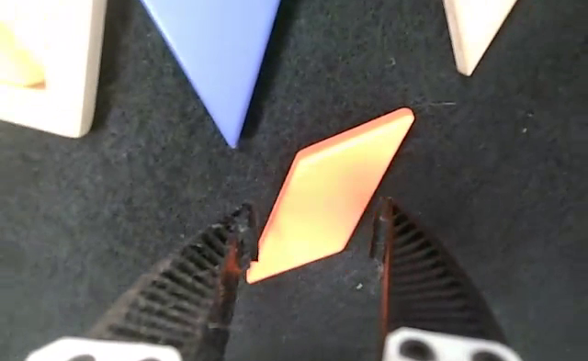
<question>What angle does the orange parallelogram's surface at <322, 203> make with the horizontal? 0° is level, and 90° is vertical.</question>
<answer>5 degrees</answer>
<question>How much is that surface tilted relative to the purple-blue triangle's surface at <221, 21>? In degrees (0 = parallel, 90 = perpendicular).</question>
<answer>3 degrees</answer>
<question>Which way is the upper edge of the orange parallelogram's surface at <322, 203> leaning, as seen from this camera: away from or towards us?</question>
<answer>towards</answer>
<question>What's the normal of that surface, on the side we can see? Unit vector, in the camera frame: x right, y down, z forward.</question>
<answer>(0.06, 0.49, -0.87)</answer>
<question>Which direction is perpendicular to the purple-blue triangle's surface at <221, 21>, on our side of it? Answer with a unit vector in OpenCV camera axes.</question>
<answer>(0.06, 0.44, -0.89)</answer>
